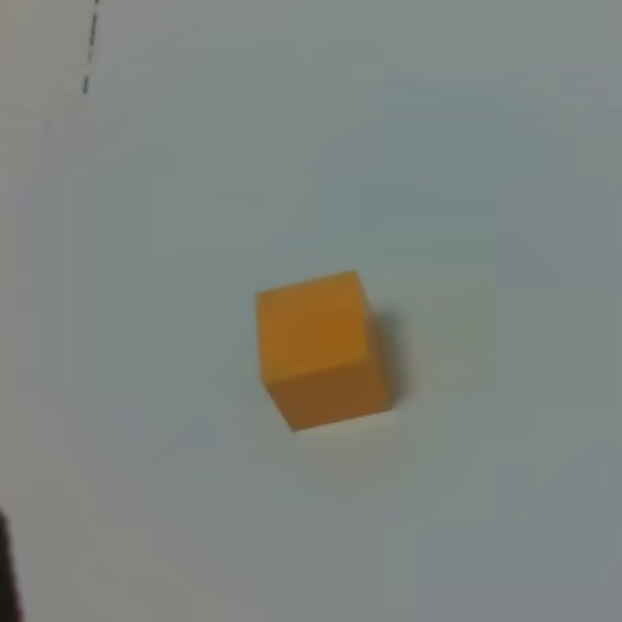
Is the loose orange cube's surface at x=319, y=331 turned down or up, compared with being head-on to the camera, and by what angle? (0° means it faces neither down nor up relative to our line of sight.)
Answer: up by 34 degrees
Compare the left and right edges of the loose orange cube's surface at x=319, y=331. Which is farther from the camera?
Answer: left
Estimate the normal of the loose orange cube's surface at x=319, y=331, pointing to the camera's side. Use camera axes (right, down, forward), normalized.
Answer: x=-0.25, y=-0.56, z=-0.79
